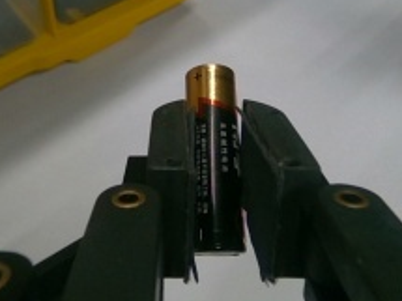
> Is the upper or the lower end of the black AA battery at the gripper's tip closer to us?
Lower
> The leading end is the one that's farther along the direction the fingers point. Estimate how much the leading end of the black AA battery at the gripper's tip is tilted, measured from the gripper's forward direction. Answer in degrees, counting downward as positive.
-47
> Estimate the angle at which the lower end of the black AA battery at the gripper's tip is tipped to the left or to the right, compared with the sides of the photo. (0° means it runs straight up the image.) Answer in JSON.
{"direction": "right", "degrees": 4}
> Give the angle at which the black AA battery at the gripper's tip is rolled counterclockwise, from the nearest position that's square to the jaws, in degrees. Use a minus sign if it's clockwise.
2
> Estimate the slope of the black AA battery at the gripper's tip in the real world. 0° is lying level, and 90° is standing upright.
11 degrees
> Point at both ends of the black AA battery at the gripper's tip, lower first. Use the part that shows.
(x=224, y=253) and (x=209, y=64)
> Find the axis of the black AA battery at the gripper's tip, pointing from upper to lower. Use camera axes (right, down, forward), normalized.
[0.05, 0.94, -0.34]
